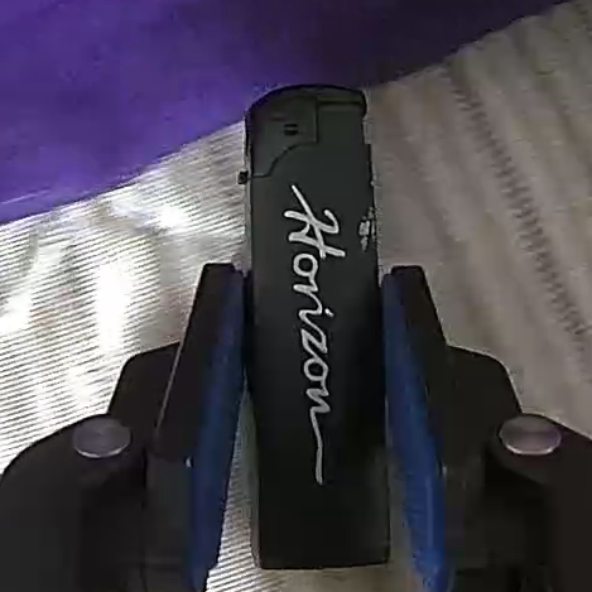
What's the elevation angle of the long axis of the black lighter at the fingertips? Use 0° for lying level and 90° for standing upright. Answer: 2 degrees
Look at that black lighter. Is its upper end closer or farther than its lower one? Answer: Farther
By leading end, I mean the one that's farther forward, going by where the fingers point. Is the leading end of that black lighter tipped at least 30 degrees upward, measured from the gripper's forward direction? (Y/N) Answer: Y
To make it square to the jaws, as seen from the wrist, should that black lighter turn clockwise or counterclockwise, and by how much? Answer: Turn it 1 degree CW
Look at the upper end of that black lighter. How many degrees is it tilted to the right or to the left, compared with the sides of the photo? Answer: 1 degree left
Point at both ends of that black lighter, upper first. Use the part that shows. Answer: x=311, y=86 and x=320, y=568
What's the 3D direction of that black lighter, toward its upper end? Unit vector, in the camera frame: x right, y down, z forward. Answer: [-0.01, -0.98, 0.17]
